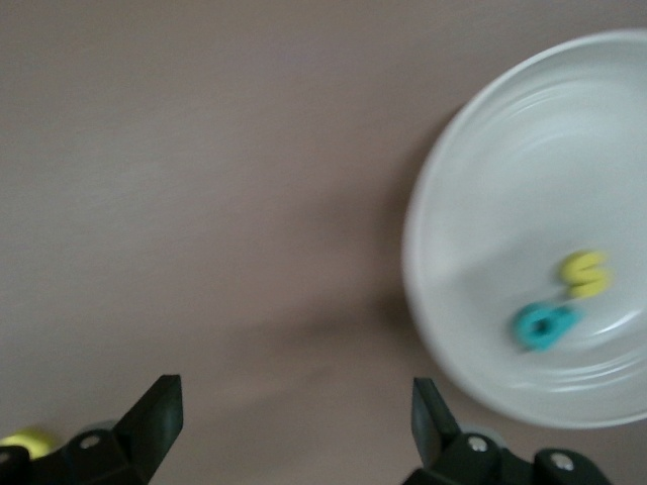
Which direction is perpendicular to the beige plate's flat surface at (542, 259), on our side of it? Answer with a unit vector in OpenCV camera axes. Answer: [0.03, 0.16, -0.99]
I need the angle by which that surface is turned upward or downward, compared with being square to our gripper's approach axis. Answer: 3 degrees down
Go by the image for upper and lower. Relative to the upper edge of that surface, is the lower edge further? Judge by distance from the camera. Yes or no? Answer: yes
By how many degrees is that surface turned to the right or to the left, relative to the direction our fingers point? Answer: 2 degrees right
